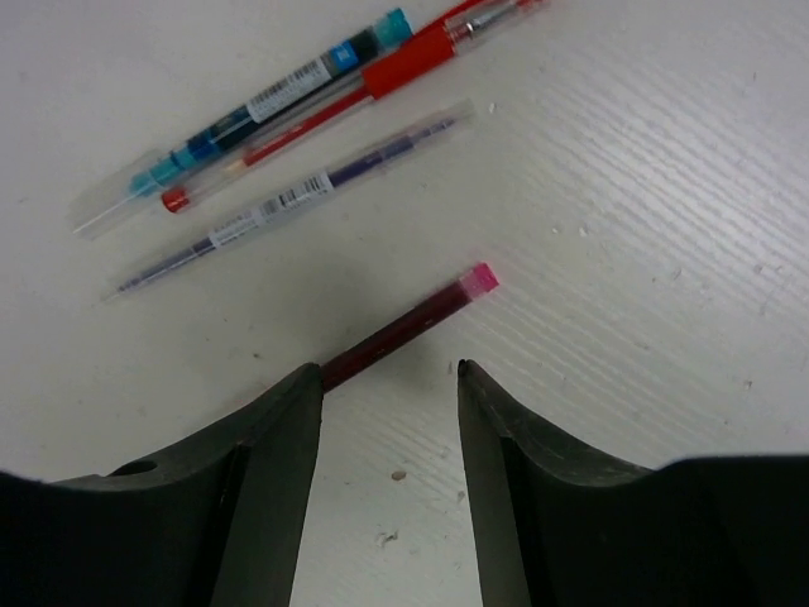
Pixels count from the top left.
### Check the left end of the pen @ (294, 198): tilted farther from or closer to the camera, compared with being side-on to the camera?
farther

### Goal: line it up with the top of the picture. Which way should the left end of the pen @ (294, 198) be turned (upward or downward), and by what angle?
turn it up by 27 deg

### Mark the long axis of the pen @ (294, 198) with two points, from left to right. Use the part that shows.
(105, 297) and (472, 108)

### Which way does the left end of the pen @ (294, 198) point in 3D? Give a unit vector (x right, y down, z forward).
(-0.90, 0.40, 0.18)

